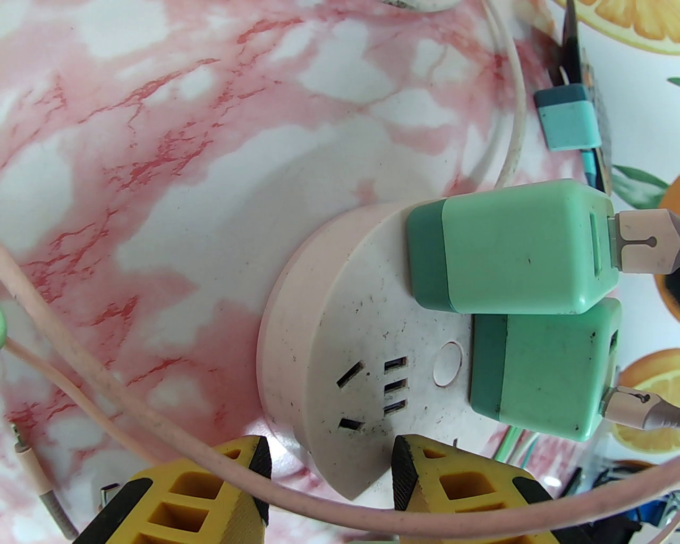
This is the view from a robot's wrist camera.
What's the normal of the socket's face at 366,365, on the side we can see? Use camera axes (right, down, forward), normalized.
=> [0.53, 0.05, -0.85]
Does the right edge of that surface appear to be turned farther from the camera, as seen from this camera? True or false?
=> true
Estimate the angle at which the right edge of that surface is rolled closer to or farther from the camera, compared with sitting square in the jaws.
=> 27 deg farther
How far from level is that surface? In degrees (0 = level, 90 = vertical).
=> 2 deg
